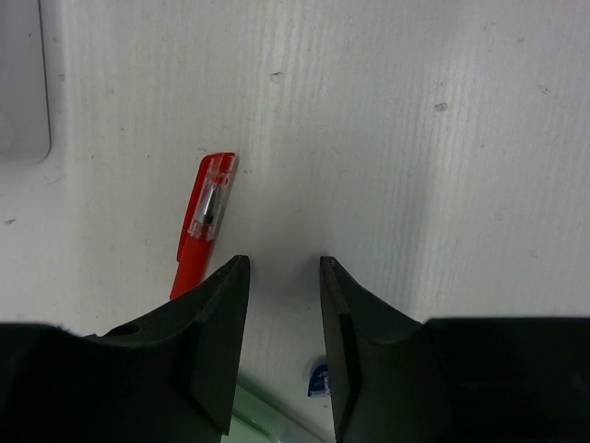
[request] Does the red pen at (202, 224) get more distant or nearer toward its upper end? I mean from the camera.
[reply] nearer
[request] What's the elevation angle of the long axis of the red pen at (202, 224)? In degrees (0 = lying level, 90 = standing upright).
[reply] 4°
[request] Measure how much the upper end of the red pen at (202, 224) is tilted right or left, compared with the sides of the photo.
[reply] 14° right
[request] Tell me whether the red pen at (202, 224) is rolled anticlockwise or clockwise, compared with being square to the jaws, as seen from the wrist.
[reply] clockwise
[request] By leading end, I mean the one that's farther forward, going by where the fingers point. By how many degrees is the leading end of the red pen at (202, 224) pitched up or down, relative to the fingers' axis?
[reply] 48° up
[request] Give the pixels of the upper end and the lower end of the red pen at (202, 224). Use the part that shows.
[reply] (220, 149) and (183, 302)
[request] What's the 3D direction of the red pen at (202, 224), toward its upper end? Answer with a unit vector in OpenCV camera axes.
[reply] [0.27, -0.95, -0.13]
